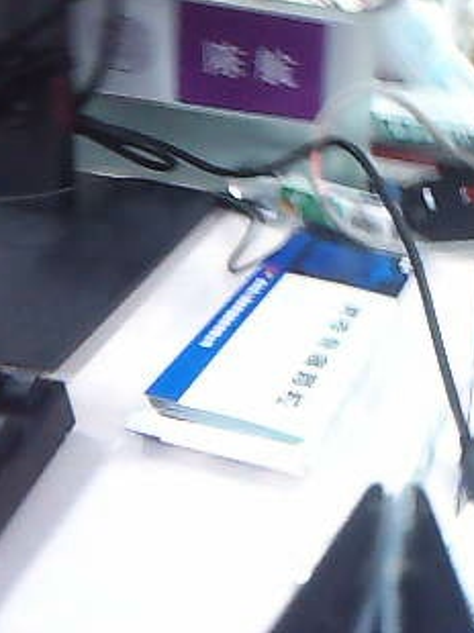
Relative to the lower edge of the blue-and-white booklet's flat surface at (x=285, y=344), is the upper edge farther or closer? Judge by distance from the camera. Farther.
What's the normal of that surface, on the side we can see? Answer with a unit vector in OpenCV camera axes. [0.00, -0.81, -0.58]
